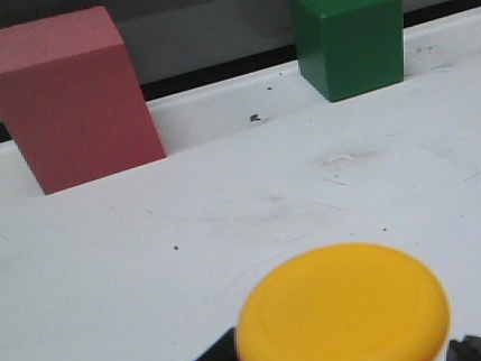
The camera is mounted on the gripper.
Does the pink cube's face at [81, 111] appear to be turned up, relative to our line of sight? No
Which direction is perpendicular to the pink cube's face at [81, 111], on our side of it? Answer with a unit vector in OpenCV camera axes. x=0.28, y=0.49, z=-0.83
